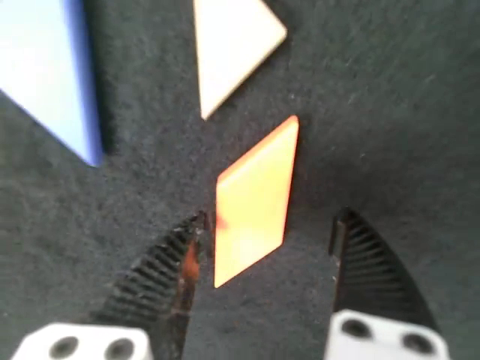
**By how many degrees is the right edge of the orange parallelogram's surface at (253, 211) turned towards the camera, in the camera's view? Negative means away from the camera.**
-2

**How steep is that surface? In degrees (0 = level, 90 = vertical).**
2°

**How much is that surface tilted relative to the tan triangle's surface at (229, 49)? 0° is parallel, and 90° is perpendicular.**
2°

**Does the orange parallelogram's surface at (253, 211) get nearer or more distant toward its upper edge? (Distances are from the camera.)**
Nearer

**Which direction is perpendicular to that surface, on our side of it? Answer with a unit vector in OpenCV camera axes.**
x=0.00, y=0.49, z=-0.87

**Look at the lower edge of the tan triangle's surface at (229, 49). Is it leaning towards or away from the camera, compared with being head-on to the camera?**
Away

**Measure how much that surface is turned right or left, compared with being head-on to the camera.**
4° left

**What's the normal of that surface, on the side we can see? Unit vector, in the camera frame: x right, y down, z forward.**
x=-0.04, y=0.49, z=-0.87

